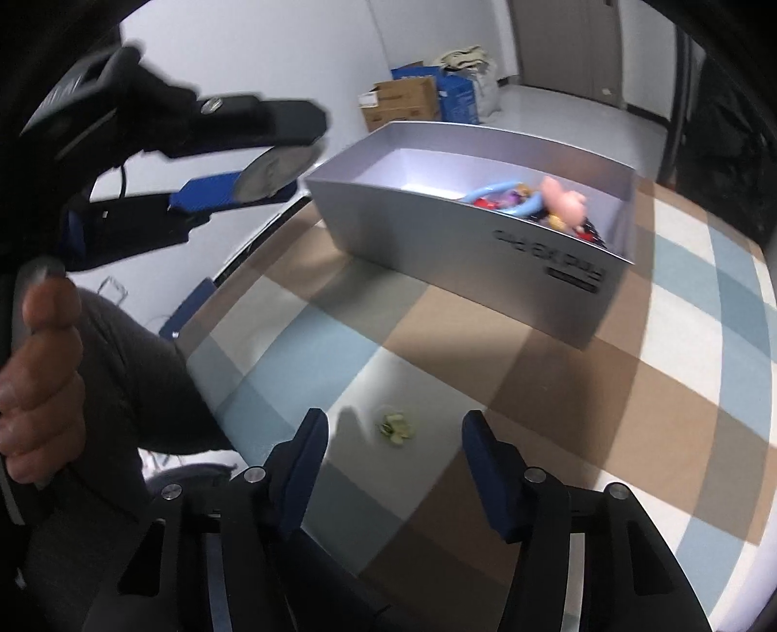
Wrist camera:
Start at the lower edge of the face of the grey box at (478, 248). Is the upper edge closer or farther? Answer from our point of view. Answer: closer
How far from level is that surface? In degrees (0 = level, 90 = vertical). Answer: 90°
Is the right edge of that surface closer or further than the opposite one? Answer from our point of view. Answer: closer
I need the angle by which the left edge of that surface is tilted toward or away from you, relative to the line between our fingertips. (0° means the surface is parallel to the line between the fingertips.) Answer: away by 35°
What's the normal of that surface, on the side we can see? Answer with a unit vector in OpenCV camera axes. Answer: (-0.59, 0.72, -0.36)
